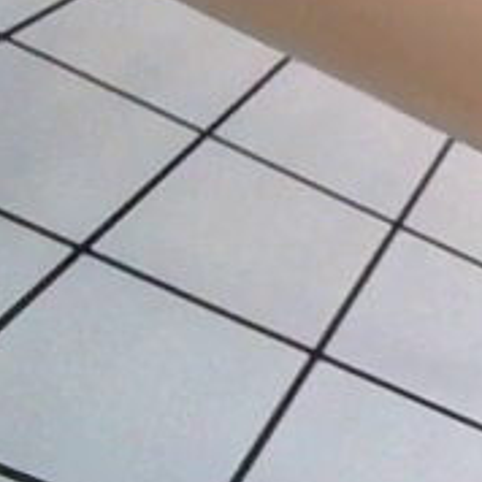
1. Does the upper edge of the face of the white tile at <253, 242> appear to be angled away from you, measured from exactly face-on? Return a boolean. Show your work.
Normal (right, down, forward): (0.25, -0.71, -0.66)
Result: True
